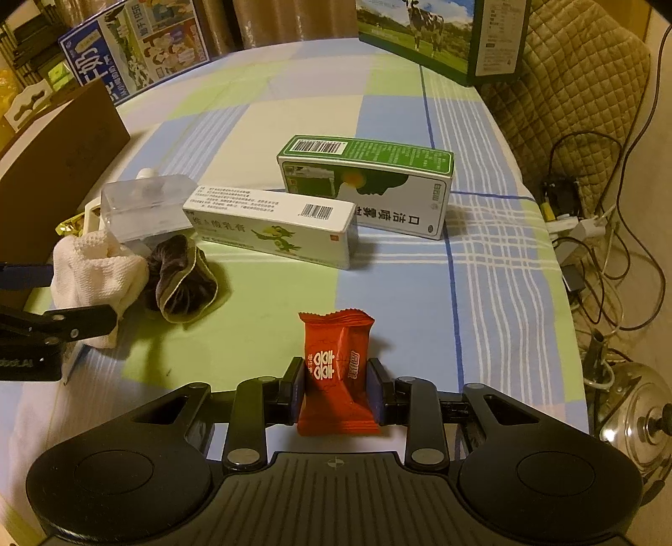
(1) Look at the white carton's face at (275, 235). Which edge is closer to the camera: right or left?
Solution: right
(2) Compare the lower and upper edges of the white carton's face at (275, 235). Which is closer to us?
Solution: upper
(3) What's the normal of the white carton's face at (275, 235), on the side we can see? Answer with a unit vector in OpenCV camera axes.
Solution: (-0.31, 0.79, -0.53)
